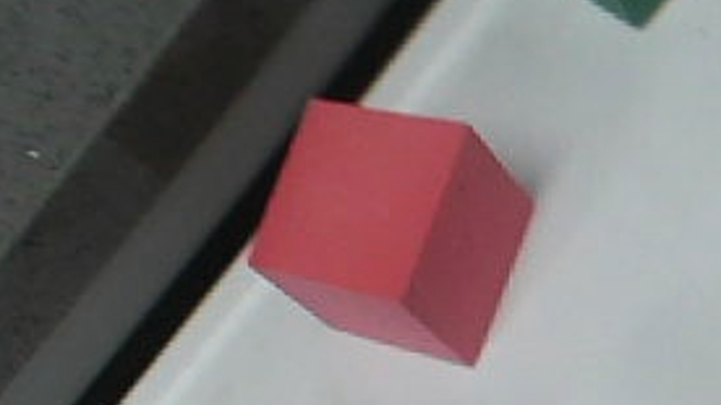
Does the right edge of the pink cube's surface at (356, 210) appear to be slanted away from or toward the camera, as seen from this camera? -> toward
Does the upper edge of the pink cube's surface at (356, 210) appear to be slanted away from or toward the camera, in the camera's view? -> away
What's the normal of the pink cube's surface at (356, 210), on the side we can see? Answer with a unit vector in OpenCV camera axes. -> (-0.47, -0.39, -0.79)
